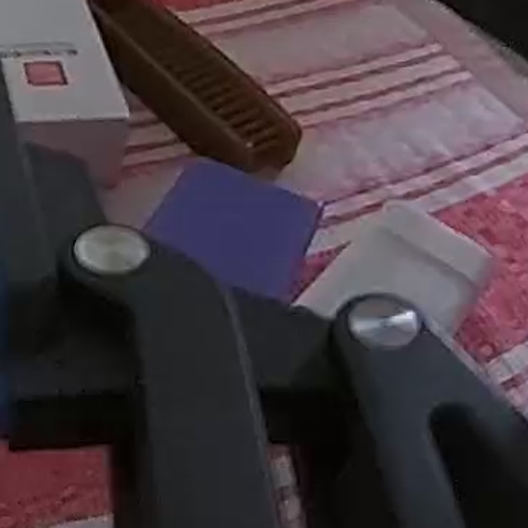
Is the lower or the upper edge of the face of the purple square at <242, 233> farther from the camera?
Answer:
Upper
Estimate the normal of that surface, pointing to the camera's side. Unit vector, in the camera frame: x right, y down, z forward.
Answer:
(0.25, -0.67, -0.70)
